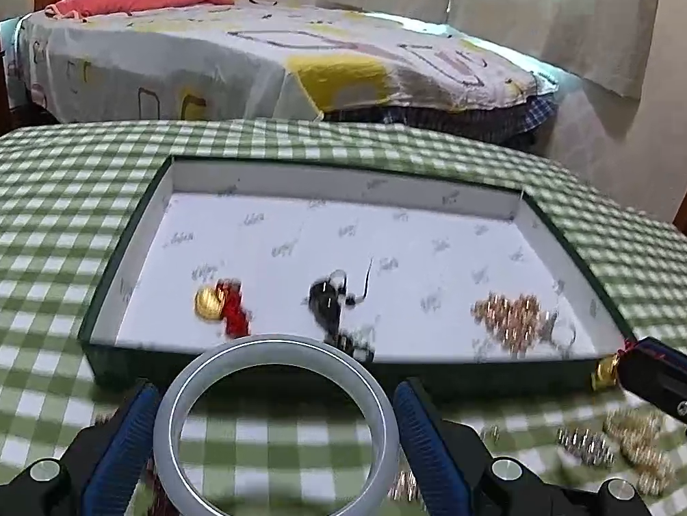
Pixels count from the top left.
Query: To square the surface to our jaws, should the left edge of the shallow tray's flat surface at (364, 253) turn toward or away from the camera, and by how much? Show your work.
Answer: Normal (right, down, forward): x=0.17, y=-0.79, z=-0.59
Line between the fingertips: x=0.99, y=0.01, z=0.17
Result: turn it 3° away from the camera
